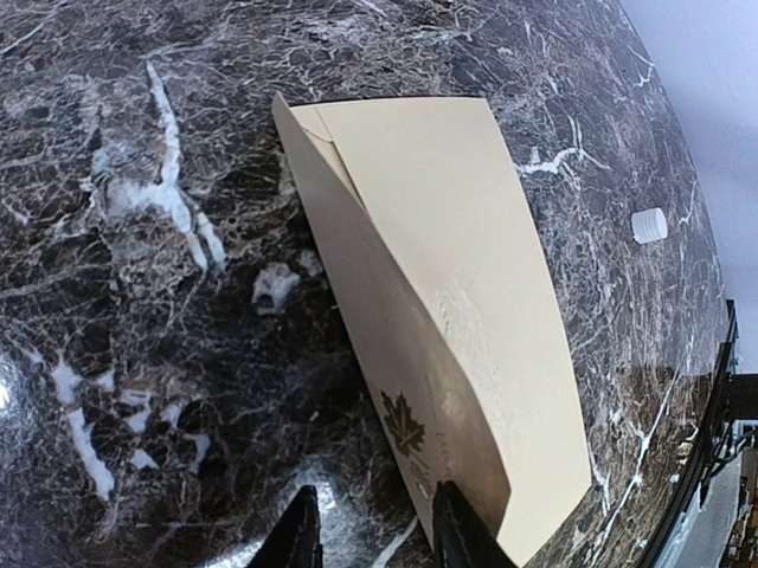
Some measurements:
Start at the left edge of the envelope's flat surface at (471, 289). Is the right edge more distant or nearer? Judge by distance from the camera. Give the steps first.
Normal (right, down, forward): x=0.54, y=-0.13, z=-0.83
Result: More distant.
